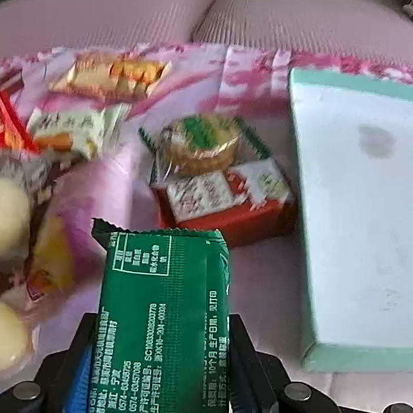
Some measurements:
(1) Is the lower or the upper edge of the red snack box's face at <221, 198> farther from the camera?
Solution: Upper.
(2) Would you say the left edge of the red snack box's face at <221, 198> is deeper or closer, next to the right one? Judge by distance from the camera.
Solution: Deeper.
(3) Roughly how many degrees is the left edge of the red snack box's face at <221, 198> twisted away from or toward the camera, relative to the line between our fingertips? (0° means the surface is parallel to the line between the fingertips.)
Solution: Away by 14°.
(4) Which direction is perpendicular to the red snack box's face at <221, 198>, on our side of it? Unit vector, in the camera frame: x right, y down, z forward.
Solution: [-0.14, -0.69, -0.71]
